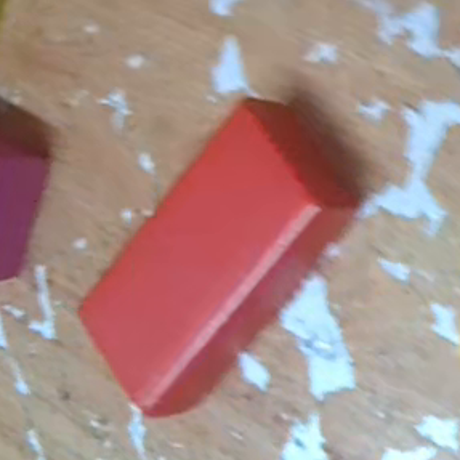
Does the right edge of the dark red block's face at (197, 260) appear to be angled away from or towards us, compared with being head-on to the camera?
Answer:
towards
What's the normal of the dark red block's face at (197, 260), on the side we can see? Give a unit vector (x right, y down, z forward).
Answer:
(-0.65, -0.01, -0.76)
